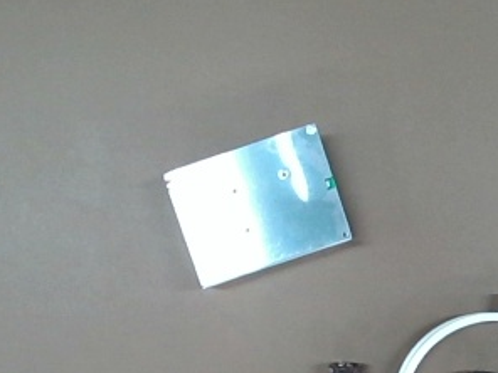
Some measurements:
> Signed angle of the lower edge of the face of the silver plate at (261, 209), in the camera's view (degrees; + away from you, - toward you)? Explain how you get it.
Normal (right, down, forward): x=-0.08, y=-0.08, z=-0.99
Result: -3
